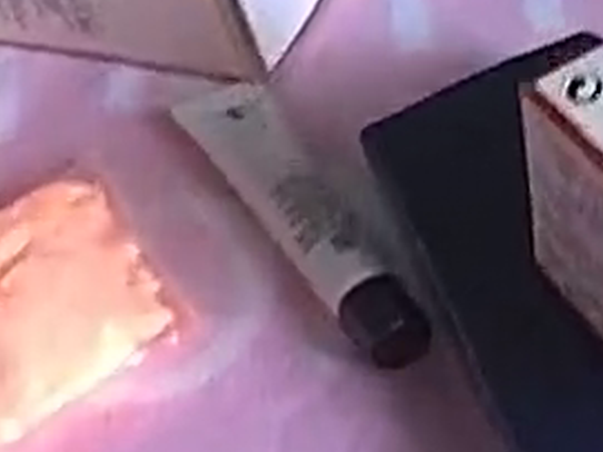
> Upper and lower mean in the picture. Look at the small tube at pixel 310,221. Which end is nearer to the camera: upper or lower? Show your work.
Ends: upper 203,84; lower 417,360
Axis, lower to upper (right, down, forward): x=-0.45, y=-0.59, z=0.67
Result: the lower end
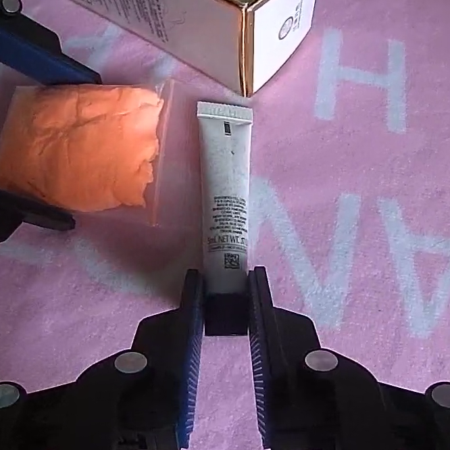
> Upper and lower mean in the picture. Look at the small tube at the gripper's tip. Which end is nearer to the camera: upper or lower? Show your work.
Ends: upper 226,101; lower 227,335
Axis, lower to upper (right, down, forward): x=0.00, y=-0.95, z=0.31
Result: the lower end
